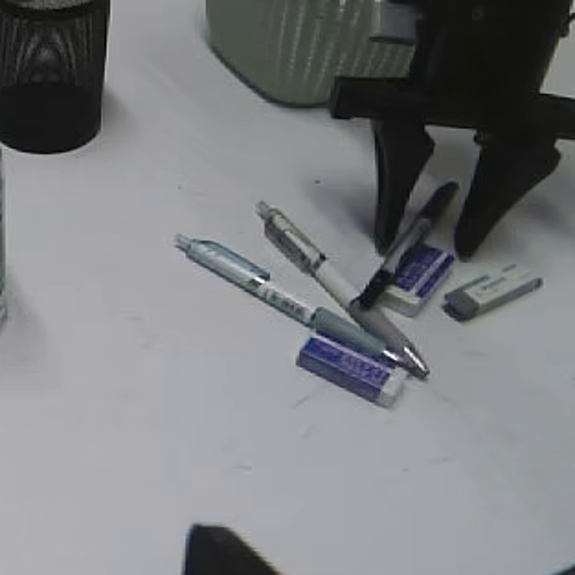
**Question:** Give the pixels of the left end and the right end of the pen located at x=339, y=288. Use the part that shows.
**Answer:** x=255, y=207 and x=428, y=374

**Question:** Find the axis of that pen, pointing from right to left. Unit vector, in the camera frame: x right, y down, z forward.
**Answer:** [-0.57, -0.62, 0.53]

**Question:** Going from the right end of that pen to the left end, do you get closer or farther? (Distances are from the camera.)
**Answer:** Farther

